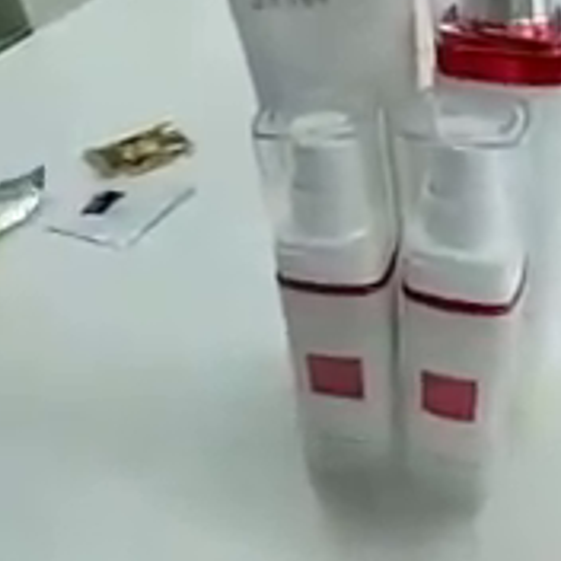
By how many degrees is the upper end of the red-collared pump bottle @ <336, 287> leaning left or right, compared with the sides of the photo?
left by 5 deg
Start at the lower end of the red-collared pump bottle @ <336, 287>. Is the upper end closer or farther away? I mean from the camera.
closer
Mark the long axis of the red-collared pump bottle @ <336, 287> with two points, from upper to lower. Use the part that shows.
<317, 107> and <346, 469>
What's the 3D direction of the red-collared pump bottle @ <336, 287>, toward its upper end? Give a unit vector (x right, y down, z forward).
[-0.11, -0.84, -0.52]
